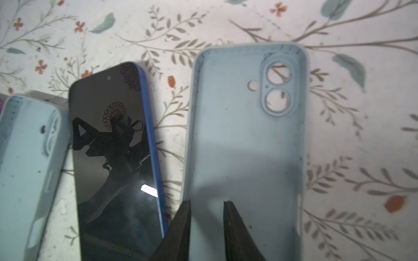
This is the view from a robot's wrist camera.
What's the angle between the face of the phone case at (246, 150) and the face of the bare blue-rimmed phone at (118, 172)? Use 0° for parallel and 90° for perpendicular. 2°.
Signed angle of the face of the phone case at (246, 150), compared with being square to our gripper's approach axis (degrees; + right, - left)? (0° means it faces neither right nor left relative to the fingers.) -13
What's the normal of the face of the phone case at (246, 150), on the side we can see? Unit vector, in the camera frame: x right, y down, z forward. x=-0.17, y=-0.07, z=-0.98
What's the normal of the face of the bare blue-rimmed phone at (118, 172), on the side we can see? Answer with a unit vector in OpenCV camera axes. x=-0.18, y=-0.04, z=-0.98
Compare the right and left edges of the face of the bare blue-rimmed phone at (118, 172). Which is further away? Left.
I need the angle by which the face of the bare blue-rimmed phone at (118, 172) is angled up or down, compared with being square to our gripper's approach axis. Up by 31°.
